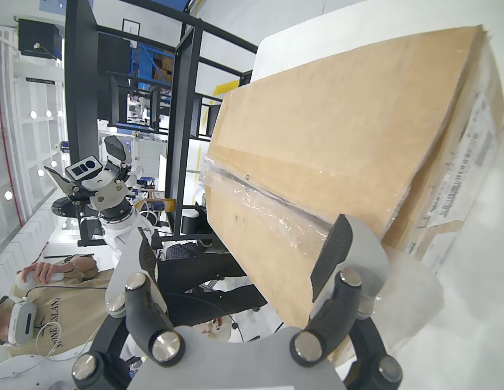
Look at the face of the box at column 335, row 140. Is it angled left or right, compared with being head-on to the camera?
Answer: left
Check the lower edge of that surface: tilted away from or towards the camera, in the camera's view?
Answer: towards
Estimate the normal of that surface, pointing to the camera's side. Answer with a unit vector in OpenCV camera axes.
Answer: x=-0.84, y=-0.08, z=-0.54
